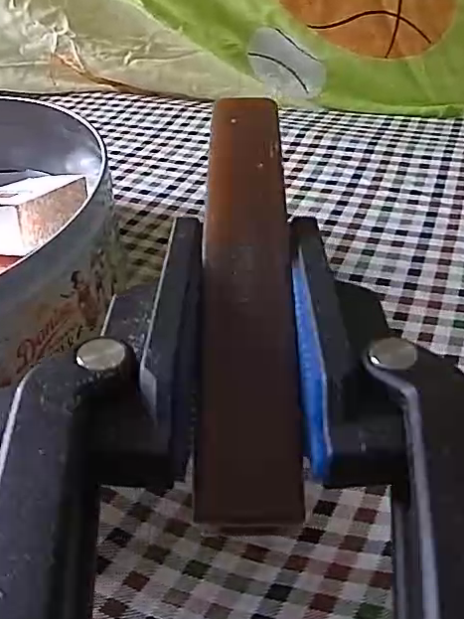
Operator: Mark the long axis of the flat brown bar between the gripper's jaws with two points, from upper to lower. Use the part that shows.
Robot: column 246, row 99 and column 251, row 534
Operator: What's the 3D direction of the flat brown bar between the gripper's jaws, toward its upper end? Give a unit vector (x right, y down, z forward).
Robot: x=0.01, y=-0.89, z=0.47
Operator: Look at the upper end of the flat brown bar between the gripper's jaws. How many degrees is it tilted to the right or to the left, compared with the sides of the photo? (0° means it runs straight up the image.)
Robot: 1 deg left
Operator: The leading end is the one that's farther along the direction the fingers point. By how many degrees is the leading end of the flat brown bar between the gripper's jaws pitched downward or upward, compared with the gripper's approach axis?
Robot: 26 deg up
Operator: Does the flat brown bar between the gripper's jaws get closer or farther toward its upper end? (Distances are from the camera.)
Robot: farther
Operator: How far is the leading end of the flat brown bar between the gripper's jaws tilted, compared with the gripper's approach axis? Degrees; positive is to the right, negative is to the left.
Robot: 0
